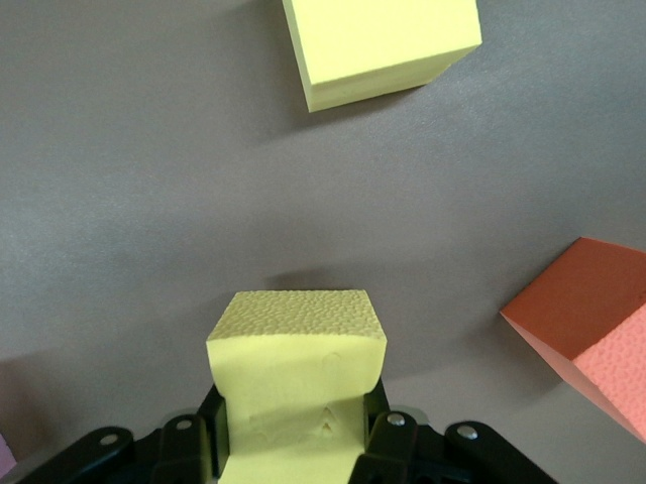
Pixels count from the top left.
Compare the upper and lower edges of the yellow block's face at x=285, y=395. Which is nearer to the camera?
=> the upper edge
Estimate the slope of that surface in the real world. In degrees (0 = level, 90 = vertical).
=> 1 deg
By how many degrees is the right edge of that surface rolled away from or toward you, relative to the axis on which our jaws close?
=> 1 deg away from me
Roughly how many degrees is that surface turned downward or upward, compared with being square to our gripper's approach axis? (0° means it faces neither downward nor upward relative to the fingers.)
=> 2 deg downward
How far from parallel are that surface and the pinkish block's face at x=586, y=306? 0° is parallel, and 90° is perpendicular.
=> 87 deg
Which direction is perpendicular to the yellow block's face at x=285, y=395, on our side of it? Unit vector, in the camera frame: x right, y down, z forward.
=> x=0.01, y=0.15, z=-0.99
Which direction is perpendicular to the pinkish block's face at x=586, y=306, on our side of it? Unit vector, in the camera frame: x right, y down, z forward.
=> x=-0.69, y=-0.70, z=-0.16
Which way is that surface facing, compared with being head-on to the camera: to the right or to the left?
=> to the left
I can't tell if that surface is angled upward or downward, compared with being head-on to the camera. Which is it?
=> upward
